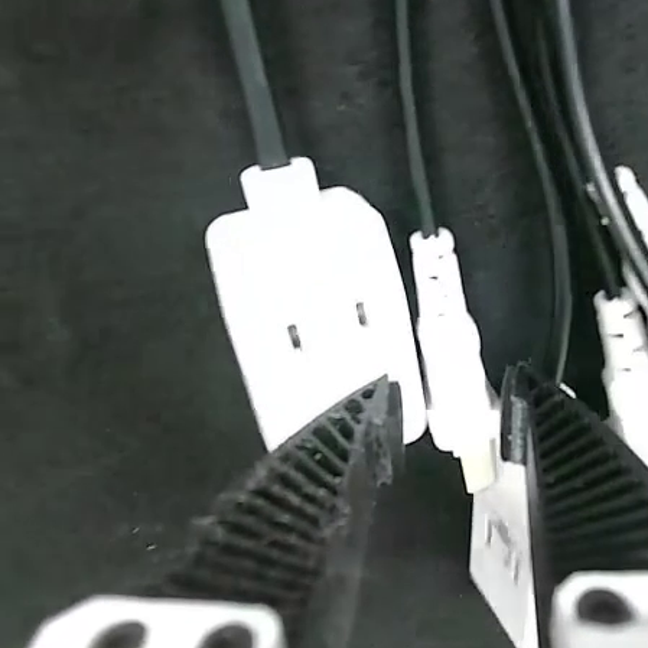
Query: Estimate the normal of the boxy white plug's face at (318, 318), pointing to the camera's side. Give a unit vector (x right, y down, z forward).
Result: x=-0.04, y=0.37, z=-0.93
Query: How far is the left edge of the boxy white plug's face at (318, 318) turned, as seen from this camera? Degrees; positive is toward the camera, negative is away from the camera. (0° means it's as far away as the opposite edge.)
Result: -3
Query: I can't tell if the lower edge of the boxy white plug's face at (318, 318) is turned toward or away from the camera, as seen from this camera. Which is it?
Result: Away from the camera
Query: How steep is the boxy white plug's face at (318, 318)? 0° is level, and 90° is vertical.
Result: 9 degrees
